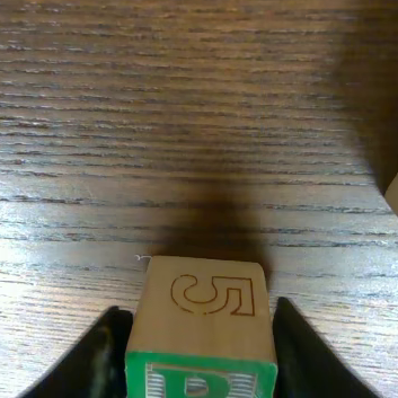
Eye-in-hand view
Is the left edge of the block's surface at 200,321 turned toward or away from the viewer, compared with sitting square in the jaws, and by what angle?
0°.
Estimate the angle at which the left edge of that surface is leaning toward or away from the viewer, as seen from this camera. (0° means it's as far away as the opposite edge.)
Toward by 3°.
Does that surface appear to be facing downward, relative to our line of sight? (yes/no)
No.
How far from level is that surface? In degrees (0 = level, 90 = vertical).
86°.
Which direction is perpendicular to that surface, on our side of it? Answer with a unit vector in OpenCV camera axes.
x=0.03, y=-0.85, z=-0.53
